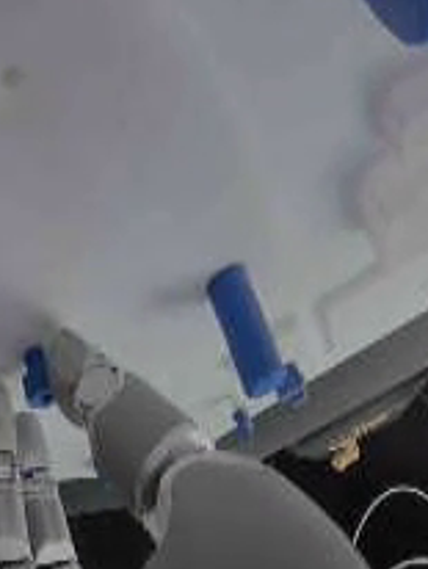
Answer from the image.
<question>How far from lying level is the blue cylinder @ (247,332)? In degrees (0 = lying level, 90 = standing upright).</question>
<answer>88°.</answer>
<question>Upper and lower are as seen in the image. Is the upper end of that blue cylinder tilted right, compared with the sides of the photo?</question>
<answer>No.</answer>
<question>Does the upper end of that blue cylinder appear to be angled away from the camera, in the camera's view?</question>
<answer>Yes.</answer>
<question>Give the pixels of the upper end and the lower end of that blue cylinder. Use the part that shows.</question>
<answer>(222,270) and (270,394)</answer>
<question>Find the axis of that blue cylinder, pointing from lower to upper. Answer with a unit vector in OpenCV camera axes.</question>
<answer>(-0.38, -0.77, 0.51)</answer>
